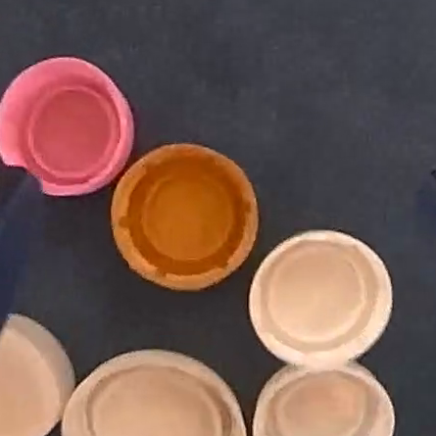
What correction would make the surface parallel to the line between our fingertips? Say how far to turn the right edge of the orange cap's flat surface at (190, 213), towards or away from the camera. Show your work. Normal (right, down, forward): (-0.12, 0.18, -0.98)
Line between the fingertips: (1.00, 0.00, 0.00)
Result: turn it 7 deg away from the camera
